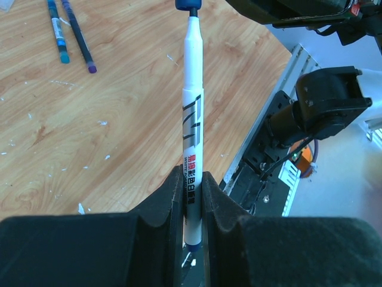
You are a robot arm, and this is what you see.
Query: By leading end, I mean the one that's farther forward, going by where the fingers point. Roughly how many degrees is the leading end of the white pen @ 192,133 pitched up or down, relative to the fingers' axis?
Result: Up by 60°.
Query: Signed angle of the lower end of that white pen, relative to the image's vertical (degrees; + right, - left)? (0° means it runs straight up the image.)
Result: 0
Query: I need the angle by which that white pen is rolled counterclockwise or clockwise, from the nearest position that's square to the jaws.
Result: Counterclockwise by 1°.
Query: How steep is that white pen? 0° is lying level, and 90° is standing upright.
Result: 37°.
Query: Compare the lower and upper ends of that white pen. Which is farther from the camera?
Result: Lower.
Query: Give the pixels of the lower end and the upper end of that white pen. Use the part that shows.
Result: 192,251 and 193,9
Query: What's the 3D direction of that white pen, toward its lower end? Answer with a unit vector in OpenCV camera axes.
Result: (0.00, 0.94, 0.34)
